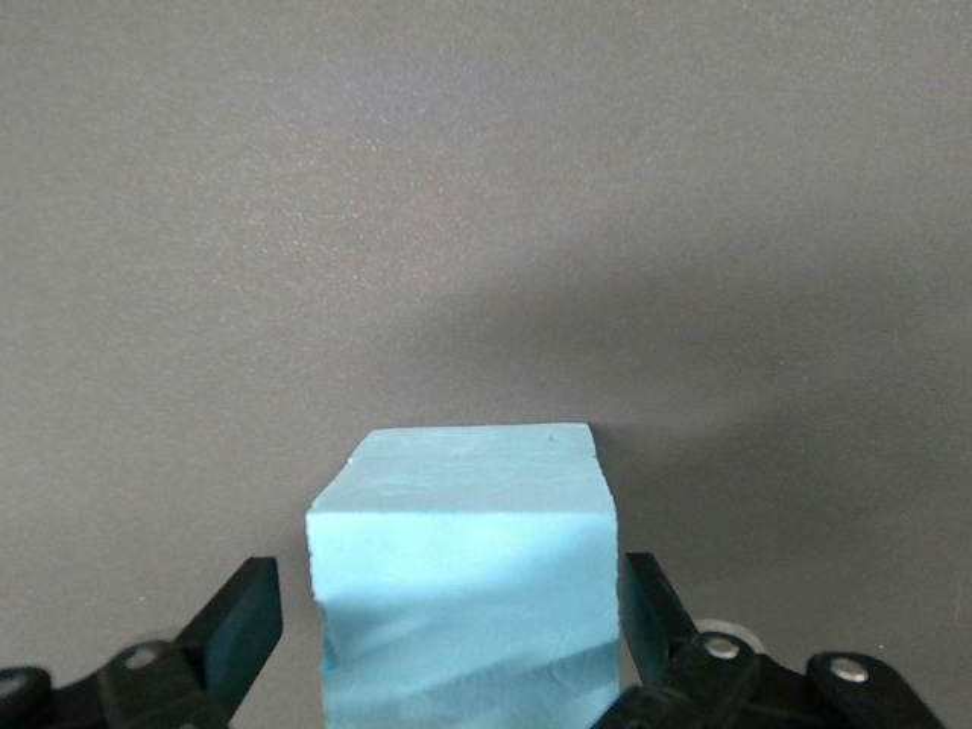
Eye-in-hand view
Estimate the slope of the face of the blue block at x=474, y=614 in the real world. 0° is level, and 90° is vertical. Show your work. Normal (right, down, forward): [-0.07, 0.15, -0.99]
Up: [-0.06, 0.15, -0.99]
Result: 1 degree
